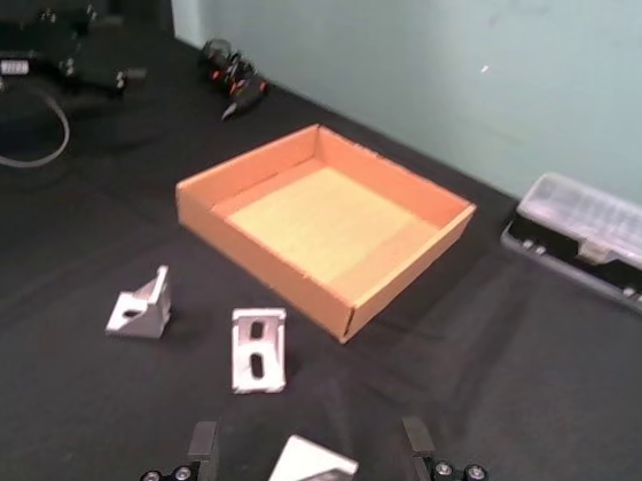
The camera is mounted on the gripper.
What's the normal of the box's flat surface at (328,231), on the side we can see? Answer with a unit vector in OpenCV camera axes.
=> [0.18, -0.76, -0.62]
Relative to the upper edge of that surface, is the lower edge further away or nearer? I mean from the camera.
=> Nearer.
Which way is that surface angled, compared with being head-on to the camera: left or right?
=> Right.
